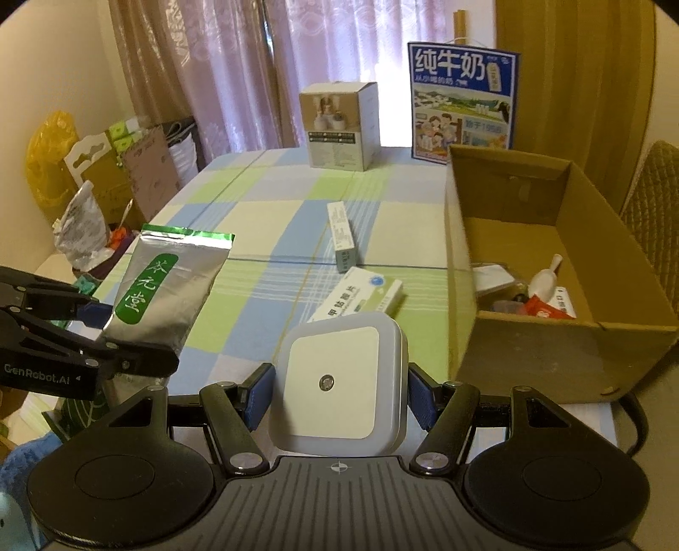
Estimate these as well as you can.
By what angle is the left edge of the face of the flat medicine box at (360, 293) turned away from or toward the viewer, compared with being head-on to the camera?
Away by 5°.
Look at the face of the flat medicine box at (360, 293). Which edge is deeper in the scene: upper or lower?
Upper.
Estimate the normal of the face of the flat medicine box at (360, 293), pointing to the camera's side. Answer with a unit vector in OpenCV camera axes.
x=-0.10, y=-0.75, z=-0.66
